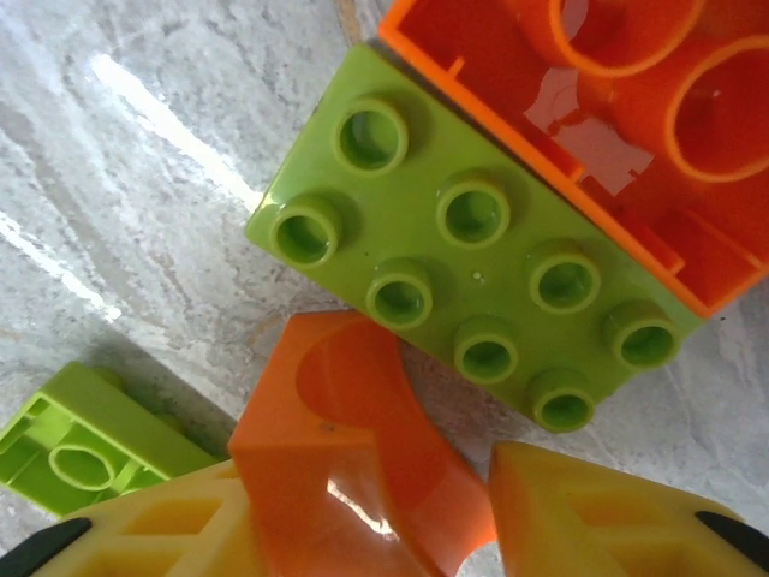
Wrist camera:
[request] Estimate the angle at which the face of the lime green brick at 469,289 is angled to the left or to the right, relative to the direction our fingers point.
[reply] 6° left
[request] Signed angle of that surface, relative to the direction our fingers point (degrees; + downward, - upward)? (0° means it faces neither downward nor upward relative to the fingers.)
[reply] 4
